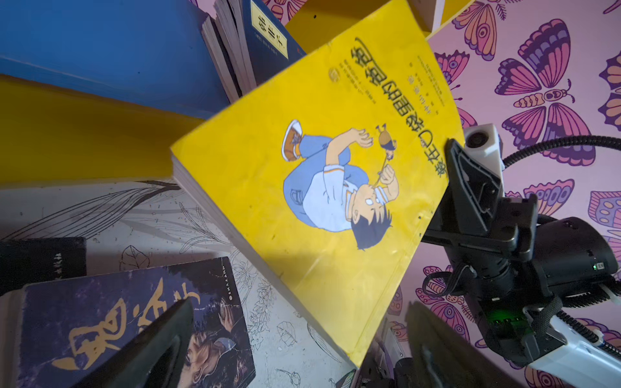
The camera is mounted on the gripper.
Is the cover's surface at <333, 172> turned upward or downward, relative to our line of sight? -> upward
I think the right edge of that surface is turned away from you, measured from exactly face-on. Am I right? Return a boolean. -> true
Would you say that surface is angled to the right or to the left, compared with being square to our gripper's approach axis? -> to the right
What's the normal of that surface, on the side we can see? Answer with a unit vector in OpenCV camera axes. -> [0.49, -0.09, -0.87]
